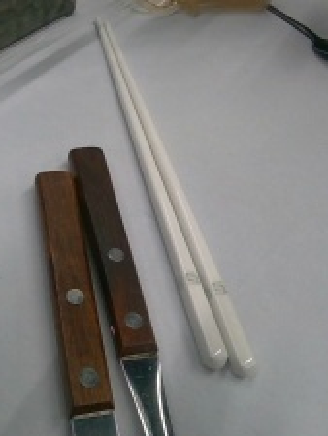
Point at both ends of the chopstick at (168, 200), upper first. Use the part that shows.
(99, 19) and (235, 379)

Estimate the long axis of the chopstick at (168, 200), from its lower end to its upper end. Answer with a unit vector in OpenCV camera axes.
(-0.27, -0.75, 0.61)

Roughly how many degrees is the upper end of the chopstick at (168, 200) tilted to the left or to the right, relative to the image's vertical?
21 deg to the left.

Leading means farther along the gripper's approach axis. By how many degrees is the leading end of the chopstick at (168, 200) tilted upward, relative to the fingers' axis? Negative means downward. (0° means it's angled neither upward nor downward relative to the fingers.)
33

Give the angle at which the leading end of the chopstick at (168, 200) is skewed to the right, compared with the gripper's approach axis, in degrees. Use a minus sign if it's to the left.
-13

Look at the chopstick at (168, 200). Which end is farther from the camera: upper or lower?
The upper end.

